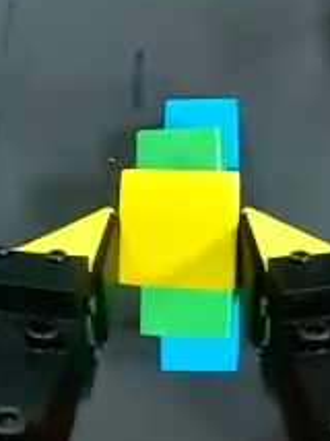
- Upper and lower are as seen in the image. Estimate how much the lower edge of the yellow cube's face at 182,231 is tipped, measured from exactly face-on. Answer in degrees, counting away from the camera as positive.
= 5
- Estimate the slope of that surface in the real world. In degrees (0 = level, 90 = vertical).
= 5 deg
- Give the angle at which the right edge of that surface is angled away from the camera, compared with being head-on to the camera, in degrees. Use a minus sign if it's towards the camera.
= -7
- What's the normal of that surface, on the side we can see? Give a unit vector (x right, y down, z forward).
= (-0.16, 0.05, -0.99)
